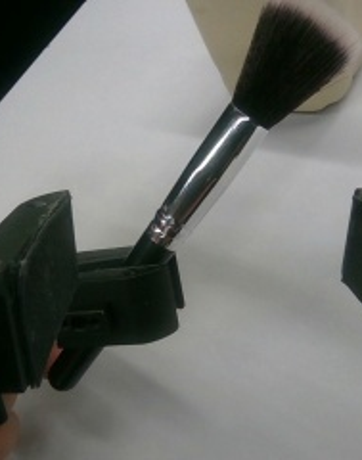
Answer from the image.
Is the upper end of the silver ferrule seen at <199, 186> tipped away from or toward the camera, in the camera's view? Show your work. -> Ends: upper <248, 117>; lower <151, 253>
Axis, lower to upper (right, down, forward): (0.56, -0.77, -0.30)
Result: Toward.
